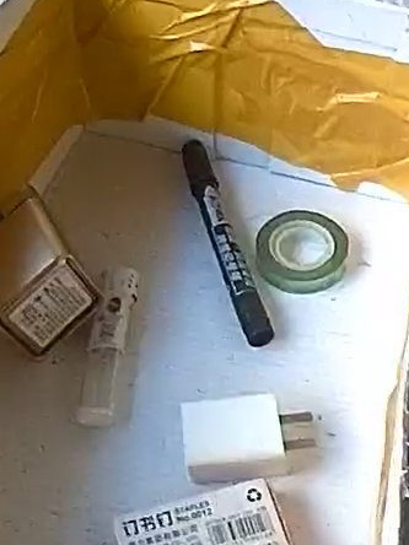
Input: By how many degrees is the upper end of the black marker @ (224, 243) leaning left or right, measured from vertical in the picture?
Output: 21 deg left
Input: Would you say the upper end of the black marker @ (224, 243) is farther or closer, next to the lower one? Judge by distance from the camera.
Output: farther
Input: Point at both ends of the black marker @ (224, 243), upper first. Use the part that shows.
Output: (189, 141) and (265, 344)
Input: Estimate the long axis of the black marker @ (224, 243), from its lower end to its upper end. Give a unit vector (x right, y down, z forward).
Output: (-0.29, -0.74, 0.61)
